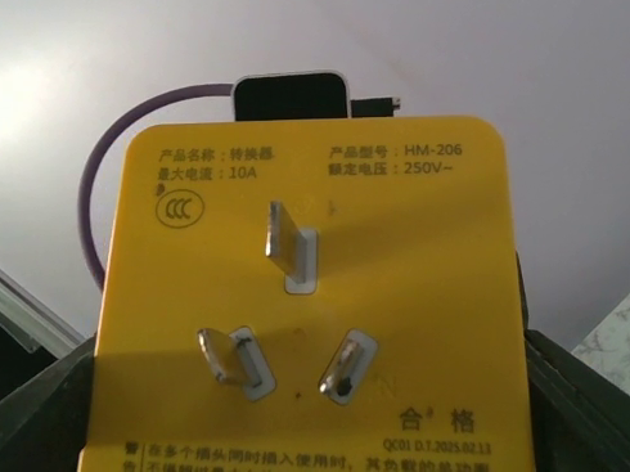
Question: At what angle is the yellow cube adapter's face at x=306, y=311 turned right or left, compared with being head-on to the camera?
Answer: Left by 7°

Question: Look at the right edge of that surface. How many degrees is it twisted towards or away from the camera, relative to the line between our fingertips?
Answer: Towards by 5°

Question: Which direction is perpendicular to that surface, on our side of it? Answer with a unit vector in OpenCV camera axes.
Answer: (-0.10, -0.25, -0.96)

